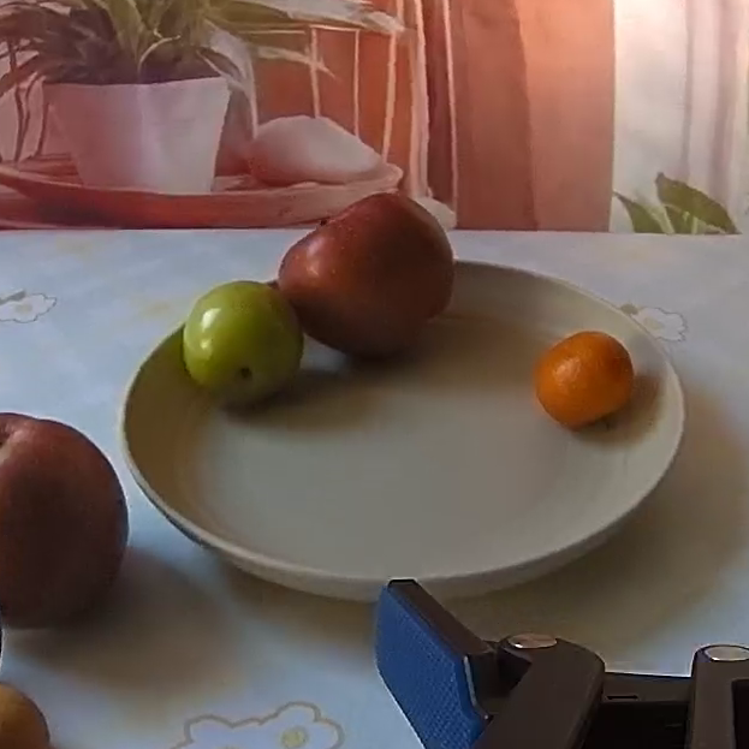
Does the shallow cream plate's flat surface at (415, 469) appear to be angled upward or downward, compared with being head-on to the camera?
up

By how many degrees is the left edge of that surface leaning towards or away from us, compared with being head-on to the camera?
away by 1°

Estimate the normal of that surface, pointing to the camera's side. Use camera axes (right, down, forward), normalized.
x=-0.04, y=-0.84, z=-0.54

